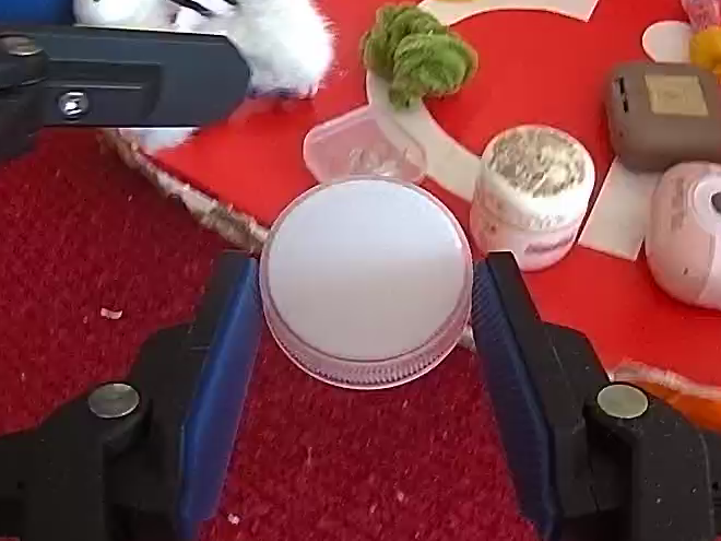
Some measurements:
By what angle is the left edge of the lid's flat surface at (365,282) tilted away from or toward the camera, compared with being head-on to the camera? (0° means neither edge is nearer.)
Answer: away from the camera by 1 degree
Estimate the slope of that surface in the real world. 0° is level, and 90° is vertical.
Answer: 6 degrees
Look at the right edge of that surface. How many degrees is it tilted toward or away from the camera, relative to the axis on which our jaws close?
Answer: toward the camera by 2 degrees
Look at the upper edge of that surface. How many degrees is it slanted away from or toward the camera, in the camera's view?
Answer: away from the camera by 24 degrees
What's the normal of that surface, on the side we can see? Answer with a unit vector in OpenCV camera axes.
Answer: x=-0.03, y=-0.43, z=-0.90
